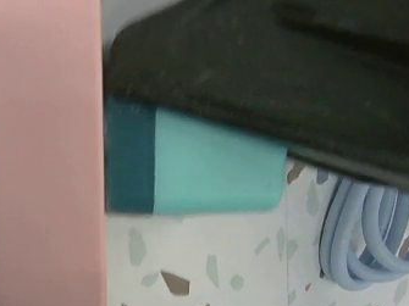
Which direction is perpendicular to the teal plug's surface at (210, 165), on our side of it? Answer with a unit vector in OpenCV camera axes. (0.32, 0.03, -0.95)
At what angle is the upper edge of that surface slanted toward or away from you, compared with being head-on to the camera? Toward me by 3 degrees.
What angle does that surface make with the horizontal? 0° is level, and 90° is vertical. 28 degrees.
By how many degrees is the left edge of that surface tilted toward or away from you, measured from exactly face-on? Toward me by 20 degrees.
